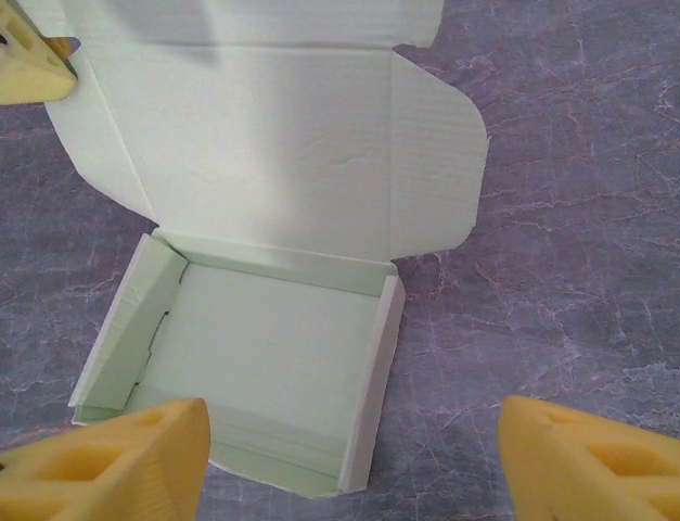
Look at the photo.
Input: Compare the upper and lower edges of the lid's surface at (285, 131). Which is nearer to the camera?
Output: Upper.
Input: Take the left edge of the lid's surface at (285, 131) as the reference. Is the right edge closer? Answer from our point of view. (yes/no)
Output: Yes.
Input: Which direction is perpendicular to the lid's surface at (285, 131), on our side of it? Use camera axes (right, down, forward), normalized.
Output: [-0.33, 0.66, -0.68]
